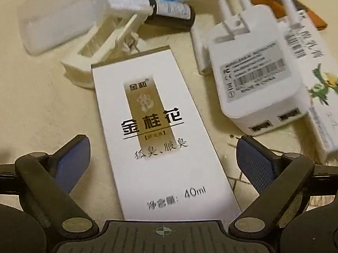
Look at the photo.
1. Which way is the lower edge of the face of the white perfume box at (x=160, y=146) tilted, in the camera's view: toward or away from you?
toward me
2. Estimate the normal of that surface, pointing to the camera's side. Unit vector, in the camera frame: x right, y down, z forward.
x=-0.05, y=-0.49, z=-0.87
